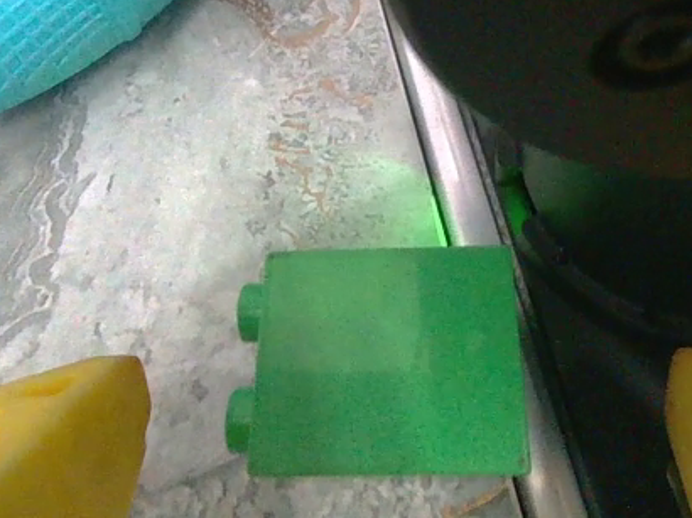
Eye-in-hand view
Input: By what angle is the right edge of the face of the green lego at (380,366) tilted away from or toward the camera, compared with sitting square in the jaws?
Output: 1° toward the camera.
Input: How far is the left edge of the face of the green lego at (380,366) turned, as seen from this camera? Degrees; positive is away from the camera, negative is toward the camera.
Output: 3
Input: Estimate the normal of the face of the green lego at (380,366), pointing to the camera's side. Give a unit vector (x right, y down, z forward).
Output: [-0.10, -0.27, -0.96]
